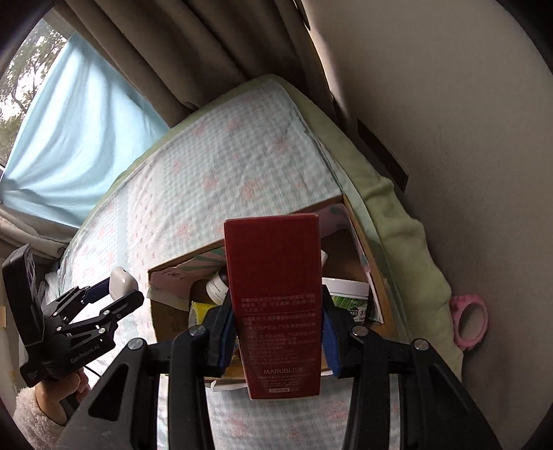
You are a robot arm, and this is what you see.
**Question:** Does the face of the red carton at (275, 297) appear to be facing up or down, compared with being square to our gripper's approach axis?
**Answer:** Up

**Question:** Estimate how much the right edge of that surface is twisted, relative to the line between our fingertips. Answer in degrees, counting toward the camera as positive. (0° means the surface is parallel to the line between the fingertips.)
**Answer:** -1

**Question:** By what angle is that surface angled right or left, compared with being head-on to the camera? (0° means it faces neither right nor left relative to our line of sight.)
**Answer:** Right by 1°

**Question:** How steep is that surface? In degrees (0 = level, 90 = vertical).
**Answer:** 28°

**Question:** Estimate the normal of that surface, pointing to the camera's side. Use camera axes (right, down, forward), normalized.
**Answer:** [0.02, 0.00, -1.00]

